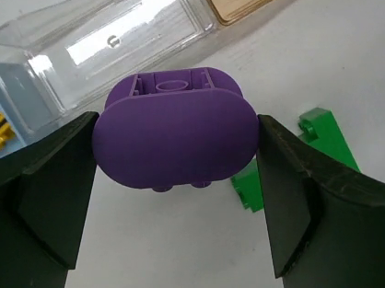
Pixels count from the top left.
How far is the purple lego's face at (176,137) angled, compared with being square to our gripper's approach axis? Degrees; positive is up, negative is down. 35
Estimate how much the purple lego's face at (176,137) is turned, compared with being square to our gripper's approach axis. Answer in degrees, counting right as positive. 6
